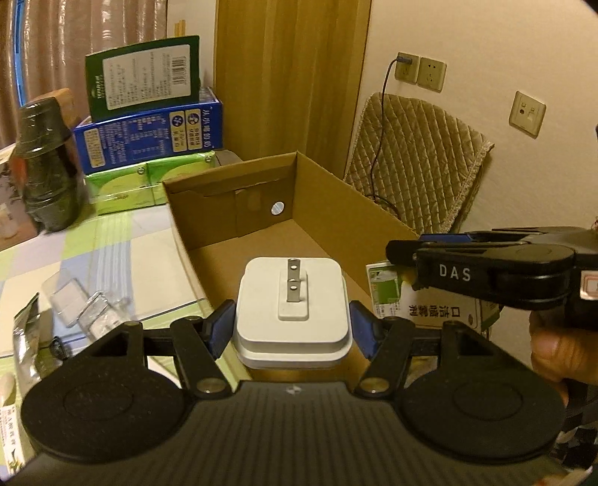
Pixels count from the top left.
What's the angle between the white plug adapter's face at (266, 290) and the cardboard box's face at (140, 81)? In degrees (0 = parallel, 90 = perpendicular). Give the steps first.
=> Normal (right, down, forward): [0.00, -0.74, -0.68]
Other normal: [0.39, 0.63, -0.68]
Result: 90 deg.
